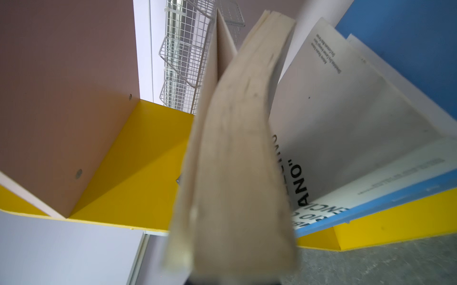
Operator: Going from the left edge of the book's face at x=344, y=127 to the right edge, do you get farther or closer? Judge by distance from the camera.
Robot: closer
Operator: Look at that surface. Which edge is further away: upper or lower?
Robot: upper
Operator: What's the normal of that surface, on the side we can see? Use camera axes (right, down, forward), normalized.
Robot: x=-0.95, y=-0.20, z=-0.24
